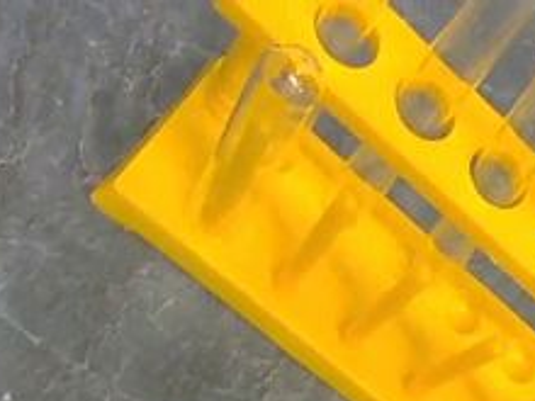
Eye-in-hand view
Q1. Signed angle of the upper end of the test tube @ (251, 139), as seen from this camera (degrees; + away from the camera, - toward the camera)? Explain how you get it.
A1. Ends: upper (307, 53); lower (197, 222)
Axis, lower to upper (right, down, forward): x=0.36, y=-0.45, z=-0.81
Result: -53

